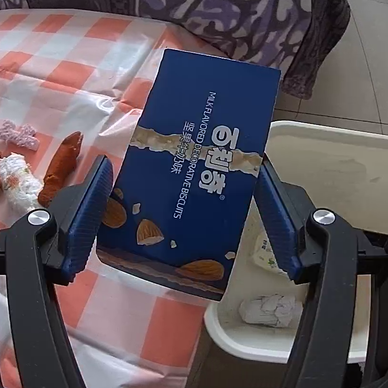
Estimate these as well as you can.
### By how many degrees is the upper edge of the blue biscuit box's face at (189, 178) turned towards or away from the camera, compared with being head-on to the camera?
away by 10°

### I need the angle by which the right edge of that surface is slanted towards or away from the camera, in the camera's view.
towards by 7°

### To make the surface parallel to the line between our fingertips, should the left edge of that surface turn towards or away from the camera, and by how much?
turn it towards the camera by 9°

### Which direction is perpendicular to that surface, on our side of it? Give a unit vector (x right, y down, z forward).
(-0.11, -0.11, -0.99)

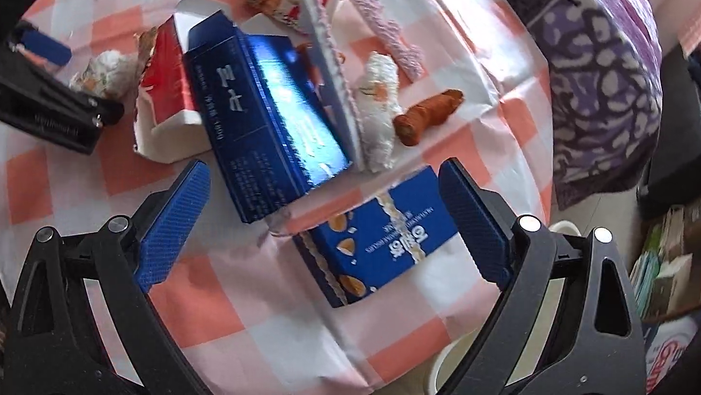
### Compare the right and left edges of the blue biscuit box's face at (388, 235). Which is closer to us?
left

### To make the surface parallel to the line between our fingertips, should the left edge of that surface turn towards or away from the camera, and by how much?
turn it away from the camera by 11°

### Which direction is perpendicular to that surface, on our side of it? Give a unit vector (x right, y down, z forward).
(0.27, -0.18, -0.95)

